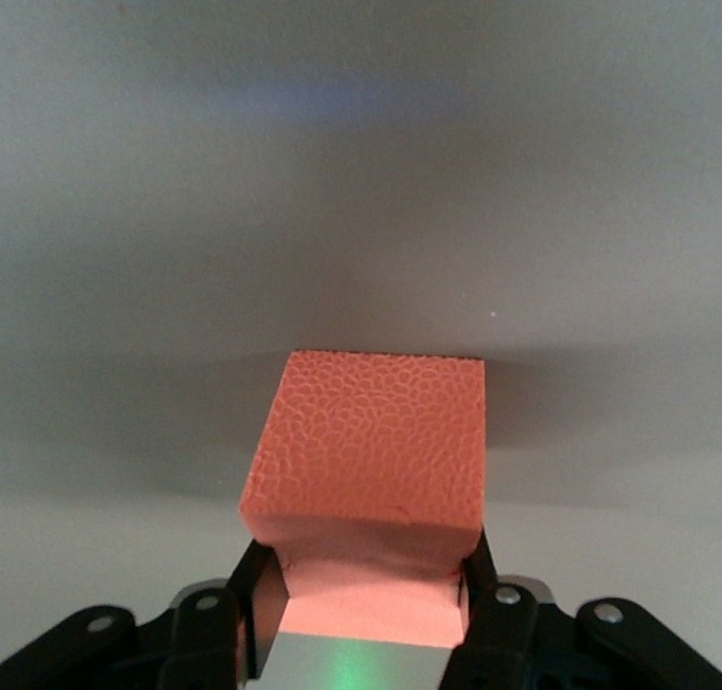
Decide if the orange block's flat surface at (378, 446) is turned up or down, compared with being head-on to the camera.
up
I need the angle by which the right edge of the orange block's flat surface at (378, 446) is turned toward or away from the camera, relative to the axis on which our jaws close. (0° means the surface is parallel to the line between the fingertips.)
0 degrees
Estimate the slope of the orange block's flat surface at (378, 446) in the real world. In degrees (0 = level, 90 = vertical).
83 degrees
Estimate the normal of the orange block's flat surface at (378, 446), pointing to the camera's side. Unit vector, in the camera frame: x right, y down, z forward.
[-0.07, -0.71, -0.70]
